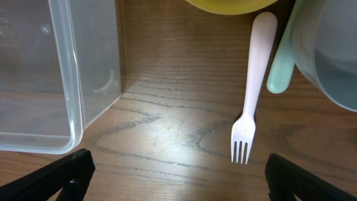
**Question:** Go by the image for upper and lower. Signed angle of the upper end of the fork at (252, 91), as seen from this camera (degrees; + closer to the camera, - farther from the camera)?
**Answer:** 17

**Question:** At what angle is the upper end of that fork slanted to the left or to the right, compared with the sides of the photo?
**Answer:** 12 degrees right

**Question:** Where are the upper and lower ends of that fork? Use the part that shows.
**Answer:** (268, 12) and (236, 162)

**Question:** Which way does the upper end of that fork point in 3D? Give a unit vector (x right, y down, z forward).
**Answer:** (0.06, -0.94, -0.35)

